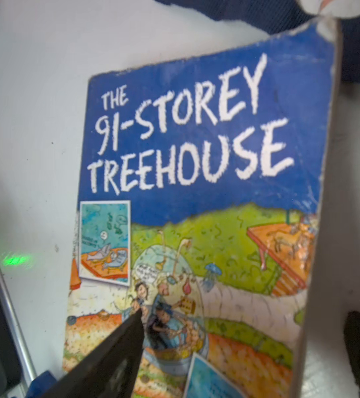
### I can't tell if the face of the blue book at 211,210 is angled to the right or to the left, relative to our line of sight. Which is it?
Left

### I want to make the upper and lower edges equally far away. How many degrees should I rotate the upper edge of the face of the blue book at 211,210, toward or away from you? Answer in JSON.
{"turn": "none", "degrees": 0}

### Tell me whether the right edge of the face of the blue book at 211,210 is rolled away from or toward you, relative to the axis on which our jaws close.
Toward

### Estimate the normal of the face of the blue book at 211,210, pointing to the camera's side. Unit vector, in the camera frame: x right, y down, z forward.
x=-0.67, y=-0.04, z=-0.75

